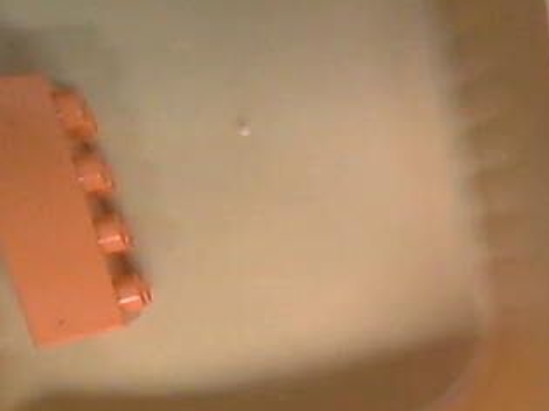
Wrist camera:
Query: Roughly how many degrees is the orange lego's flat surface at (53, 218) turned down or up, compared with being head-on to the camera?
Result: 3° up
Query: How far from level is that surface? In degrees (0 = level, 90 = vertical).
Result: 1°
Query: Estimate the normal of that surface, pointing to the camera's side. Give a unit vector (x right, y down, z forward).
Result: x=0.12, y=-0.07, z=-0.99
